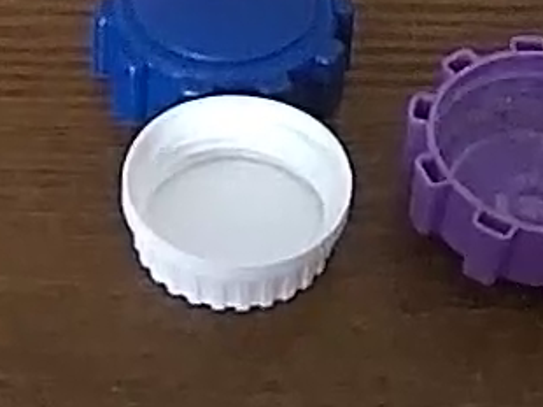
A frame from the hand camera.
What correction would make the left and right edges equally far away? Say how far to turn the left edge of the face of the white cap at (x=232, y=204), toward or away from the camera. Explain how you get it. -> Normal (right, down, forward): [0.07, -0.53, -0.84]
Result: Turn it away from the camera by 3°
